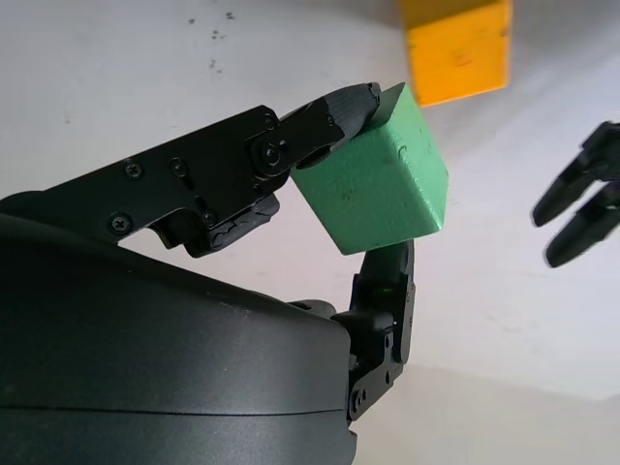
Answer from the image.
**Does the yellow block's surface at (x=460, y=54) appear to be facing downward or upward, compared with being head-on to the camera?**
Down.

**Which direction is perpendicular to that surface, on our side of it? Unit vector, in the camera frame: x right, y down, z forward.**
[-0.11, 0.74, -0.66]

